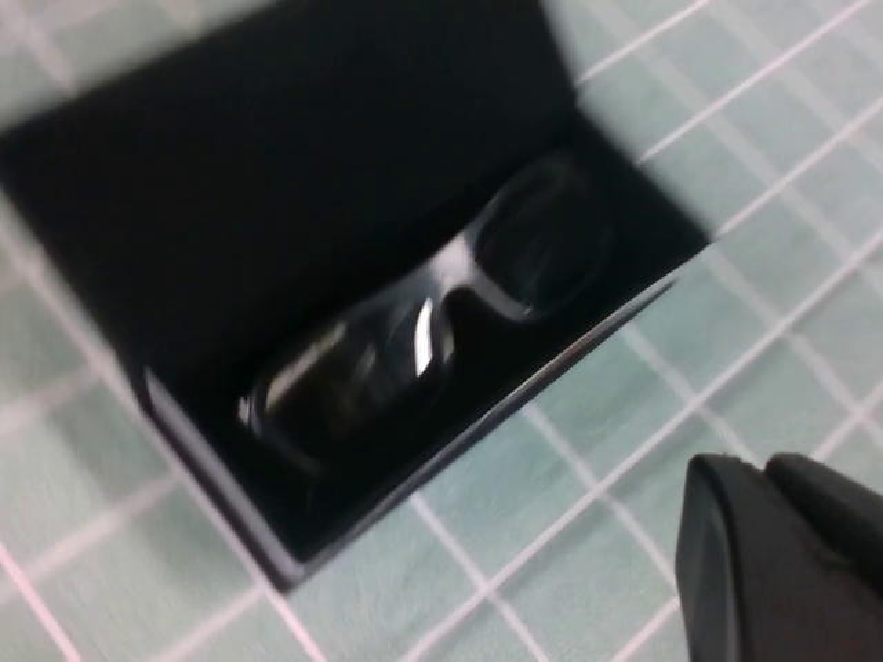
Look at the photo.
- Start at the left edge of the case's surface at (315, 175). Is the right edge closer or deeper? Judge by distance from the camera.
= deeper
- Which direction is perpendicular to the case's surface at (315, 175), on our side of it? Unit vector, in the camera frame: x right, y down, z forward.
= x=0.49, y=0.04, z=-0.87
